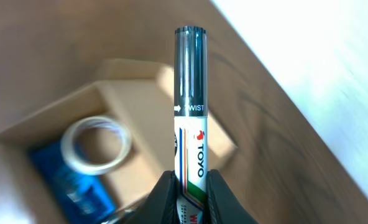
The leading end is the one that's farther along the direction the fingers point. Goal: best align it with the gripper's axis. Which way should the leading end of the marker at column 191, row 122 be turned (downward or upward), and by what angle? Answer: turn it 63° down
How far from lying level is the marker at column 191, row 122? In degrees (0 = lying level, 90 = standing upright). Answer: 18°
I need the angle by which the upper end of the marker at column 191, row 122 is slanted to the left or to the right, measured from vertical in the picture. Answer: 1° left
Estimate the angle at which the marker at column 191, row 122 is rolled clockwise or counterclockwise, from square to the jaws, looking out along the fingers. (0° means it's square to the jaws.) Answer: 1° CCW
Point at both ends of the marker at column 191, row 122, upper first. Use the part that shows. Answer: column 190, row 26 and column 192, row 223
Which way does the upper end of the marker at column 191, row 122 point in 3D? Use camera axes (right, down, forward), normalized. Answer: (-0.01, -1.00, 0.04)
